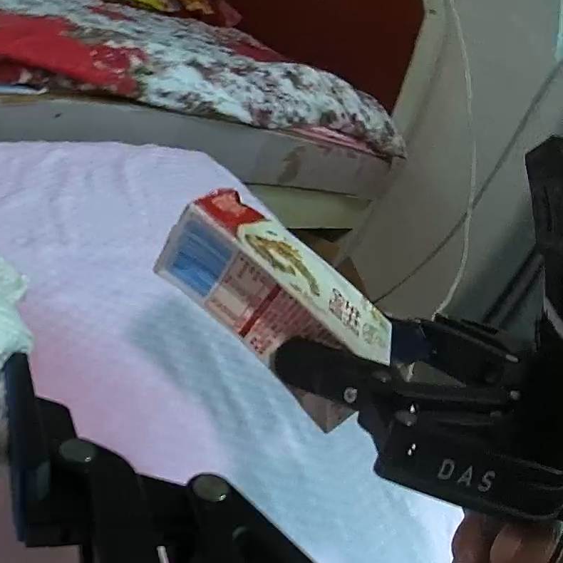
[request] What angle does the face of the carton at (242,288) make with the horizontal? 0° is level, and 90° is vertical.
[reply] 85 deg
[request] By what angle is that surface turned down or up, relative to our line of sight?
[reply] down by 22 deg
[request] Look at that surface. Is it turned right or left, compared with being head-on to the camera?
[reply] left
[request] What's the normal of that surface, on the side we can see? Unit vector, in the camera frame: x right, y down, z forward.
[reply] [-0.21, 0.35, -0.91]
